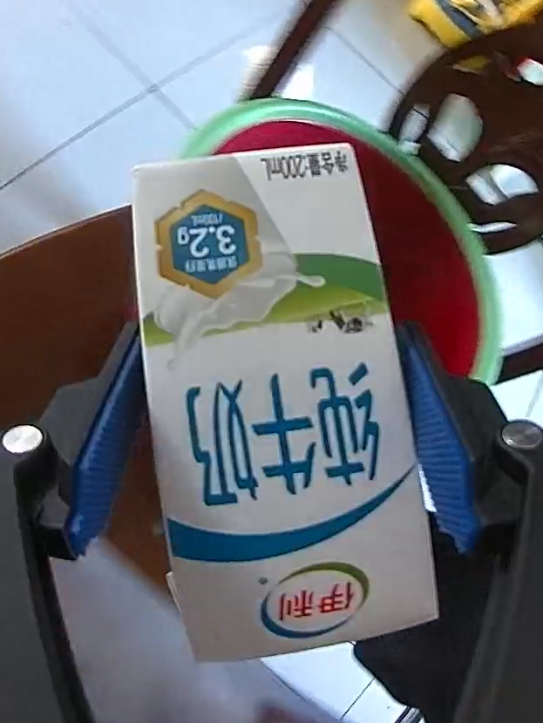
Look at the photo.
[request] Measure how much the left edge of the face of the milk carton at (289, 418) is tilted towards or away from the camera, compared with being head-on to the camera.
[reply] Towards the camera by 8 degrees
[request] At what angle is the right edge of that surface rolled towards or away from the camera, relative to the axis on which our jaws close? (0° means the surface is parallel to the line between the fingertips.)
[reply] Away from the camera by 5 degrees
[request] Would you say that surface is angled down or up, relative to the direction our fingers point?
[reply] Up
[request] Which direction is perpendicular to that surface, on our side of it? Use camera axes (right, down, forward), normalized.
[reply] (0.10, -0.13, -0.99)
